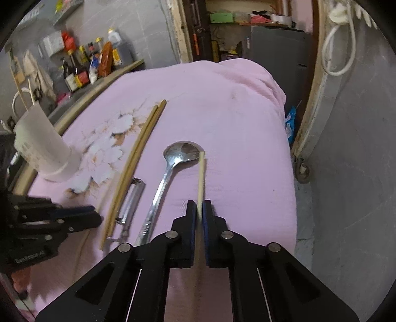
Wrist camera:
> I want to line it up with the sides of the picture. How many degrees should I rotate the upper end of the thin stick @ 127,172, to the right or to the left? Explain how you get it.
Ends: upper 163,99; lower 103,249
Result: turn it 22 deg to the left
